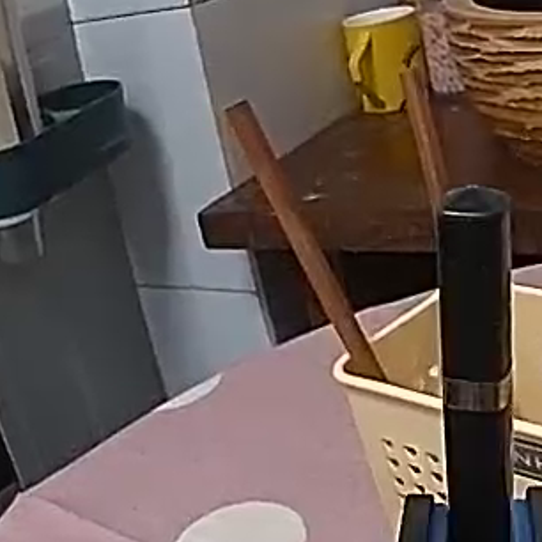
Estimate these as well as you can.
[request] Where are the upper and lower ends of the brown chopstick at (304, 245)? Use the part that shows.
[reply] (233, 103) and (377, 385)
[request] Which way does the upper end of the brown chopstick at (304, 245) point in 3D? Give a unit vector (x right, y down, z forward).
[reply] [-0.46, -0.88, -0.14]
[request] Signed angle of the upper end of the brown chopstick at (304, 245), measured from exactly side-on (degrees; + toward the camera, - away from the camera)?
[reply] 8
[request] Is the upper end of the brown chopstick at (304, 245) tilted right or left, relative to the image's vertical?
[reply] left
